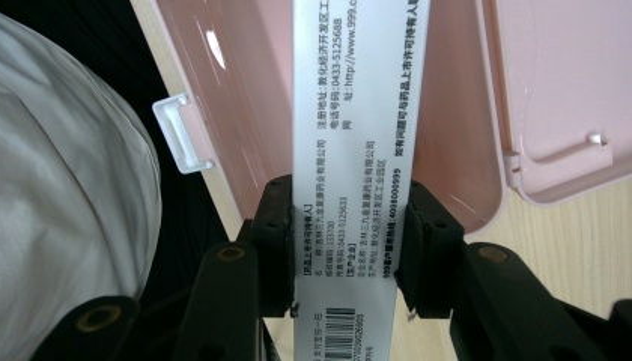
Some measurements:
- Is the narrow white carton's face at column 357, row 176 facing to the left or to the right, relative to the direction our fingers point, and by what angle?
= Left by 2 degrees.
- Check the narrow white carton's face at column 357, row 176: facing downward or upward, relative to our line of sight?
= Down.
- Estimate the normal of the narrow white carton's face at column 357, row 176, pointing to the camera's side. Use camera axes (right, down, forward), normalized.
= (-0.02, 0.28, -0.96)
